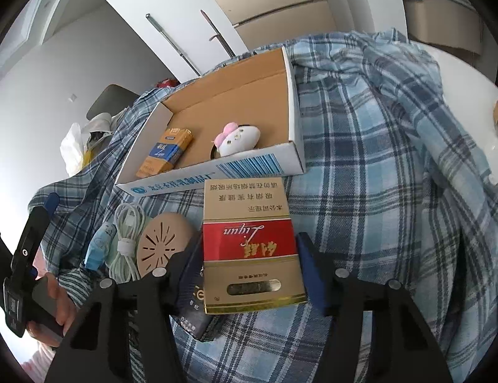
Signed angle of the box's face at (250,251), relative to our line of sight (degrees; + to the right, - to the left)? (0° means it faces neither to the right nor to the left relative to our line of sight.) 5
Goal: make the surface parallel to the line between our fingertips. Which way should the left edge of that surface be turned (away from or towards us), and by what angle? Turn it away from us by 4°
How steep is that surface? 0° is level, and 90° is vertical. 30°
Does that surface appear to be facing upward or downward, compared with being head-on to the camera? Upward
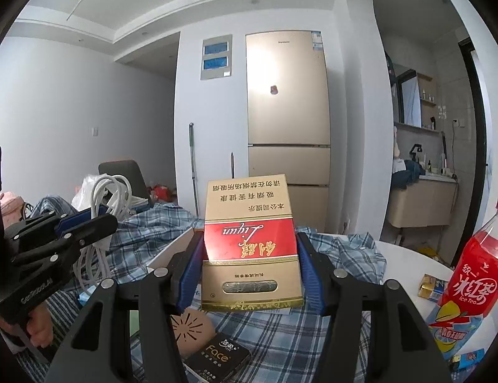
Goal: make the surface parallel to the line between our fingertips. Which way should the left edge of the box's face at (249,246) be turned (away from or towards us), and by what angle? Turn it towards us by 3°
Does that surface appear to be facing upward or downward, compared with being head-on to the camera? Upward
